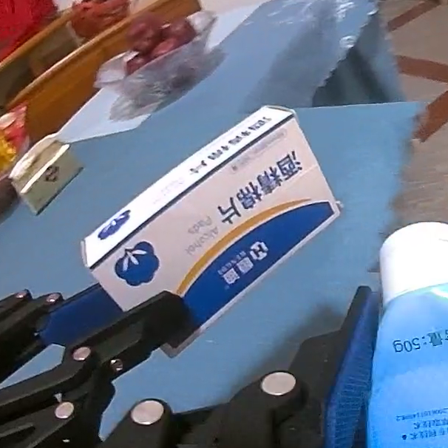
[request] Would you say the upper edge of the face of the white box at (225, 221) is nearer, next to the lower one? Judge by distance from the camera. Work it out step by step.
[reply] Normal (right, down, forward): [0.37, 0.33, -0.87]
Result: Yes.
